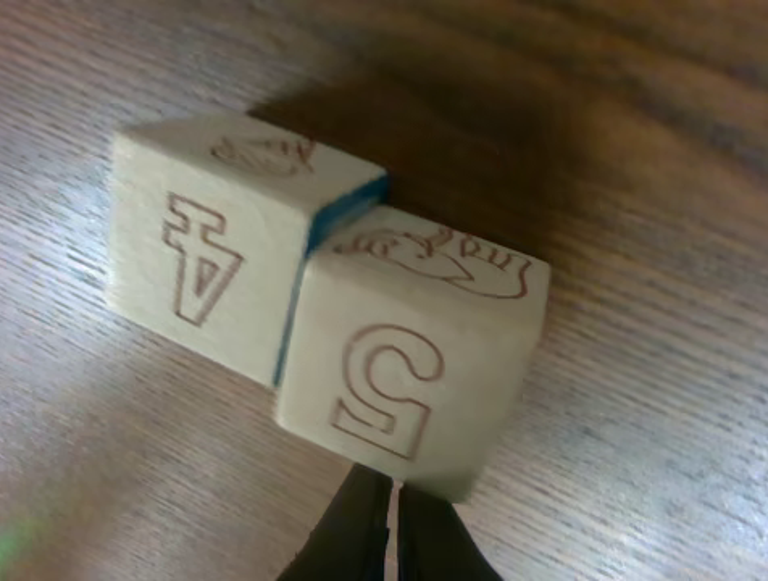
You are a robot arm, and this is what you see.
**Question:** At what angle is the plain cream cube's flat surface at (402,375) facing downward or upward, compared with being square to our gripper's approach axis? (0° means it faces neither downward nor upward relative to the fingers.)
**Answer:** 2 degrees upward

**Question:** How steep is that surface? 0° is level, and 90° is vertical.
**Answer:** 1 degree

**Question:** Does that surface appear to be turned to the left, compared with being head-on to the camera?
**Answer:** yes

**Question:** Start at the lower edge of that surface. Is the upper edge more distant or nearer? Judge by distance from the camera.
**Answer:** nearer

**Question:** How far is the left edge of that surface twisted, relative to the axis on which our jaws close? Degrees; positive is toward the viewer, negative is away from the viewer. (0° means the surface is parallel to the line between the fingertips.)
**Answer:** -17

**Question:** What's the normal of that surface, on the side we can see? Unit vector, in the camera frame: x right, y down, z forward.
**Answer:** [-0.30, 0.36, -0.88]

